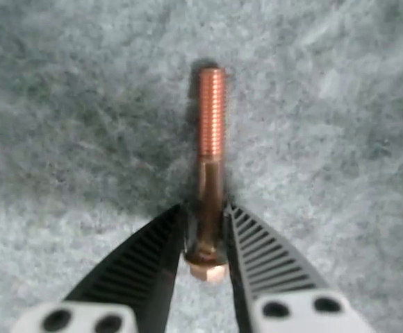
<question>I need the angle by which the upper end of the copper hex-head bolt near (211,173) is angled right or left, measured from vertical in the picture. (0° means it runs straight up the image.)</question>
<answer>right by 2 degrees</answer>
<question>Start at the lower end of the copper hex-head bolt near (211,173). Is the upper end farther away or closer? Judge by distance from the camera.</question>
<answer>closer</answer>
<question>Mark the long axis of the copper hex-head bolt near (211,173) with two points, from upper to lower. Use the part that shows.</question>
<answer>(214,68) and (207,280)</answer>
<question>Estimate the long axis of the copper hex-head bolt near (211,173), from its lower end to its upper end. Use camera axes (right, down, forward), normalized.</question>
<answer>[0.02, -0.94, -0.35]</answer>
